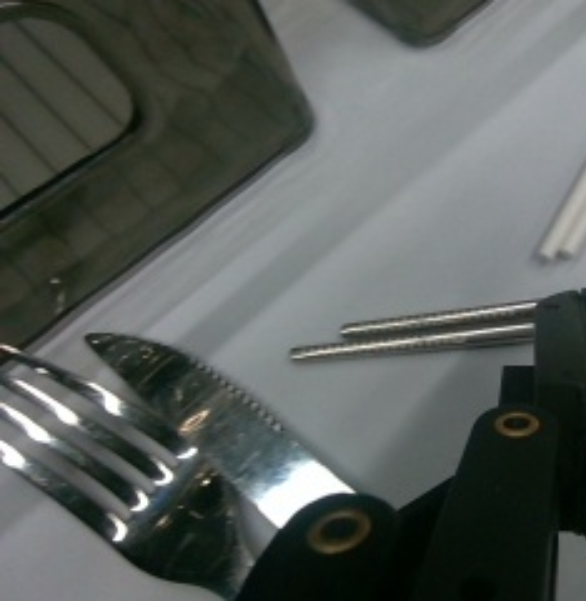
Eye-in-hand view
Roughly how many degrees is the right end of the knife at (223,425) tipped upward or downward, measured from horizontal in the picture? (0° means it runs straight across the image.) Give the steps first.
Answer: Ends: right (332,516); left (101,324)
Result: 40 degrees down
